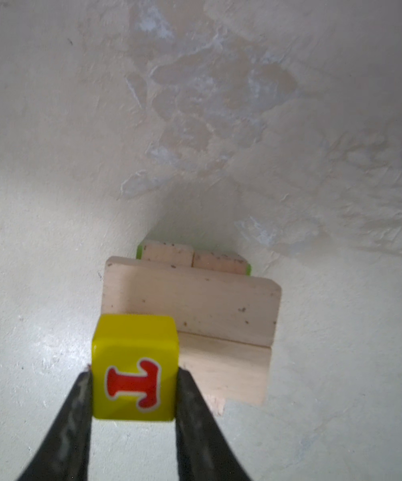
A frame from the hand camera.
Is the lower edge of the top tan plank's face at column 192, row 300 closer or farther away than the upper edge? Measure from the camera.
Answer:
farther away
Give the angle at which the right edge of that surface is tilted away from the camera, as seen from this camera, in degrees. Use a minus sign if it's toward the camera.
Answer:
4
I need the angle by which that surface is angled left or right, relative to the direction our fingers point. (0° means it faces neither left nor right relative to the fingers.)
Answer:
10° left
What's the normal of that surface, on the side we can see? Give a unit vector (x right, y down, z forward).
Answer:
(0.10, 0.10, -0.99)
